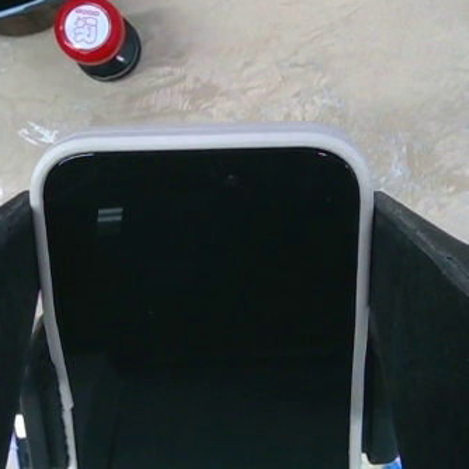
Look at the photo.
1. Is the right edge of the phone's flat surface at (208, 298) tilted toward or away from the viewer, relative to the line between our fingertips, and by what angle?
0 deg.
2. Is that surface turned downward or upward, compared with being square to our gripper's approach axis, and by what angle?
Up by 33 deg.
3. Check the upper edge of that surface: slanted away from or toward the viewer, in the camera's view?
Toward.
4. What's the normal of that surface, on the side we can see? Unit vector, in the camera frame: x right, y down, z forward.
[0.04, 0.46, -0.89]
